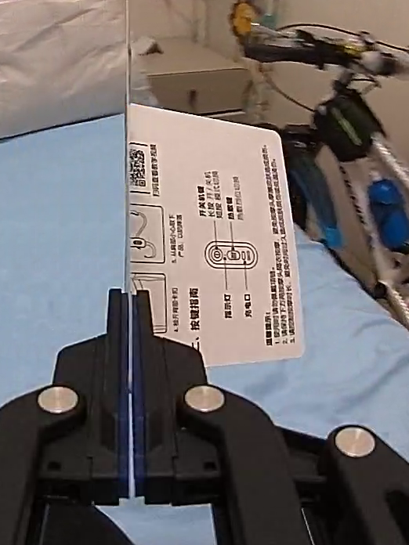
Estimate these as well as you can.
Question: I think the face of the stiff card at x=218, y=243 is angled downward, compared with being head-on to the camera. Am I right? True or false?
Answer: false

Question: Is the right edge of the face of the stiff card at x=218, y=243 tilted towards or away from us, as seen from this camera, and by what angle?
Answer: 34 degrees away

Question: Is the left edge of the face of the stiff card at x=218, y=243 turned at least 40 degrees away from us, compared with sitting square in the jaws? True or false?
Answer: false

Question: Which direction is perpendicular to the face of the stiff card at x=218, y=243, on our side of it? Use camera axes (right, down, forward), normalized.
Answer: x=0.52, y=-0.20, z=-0.83

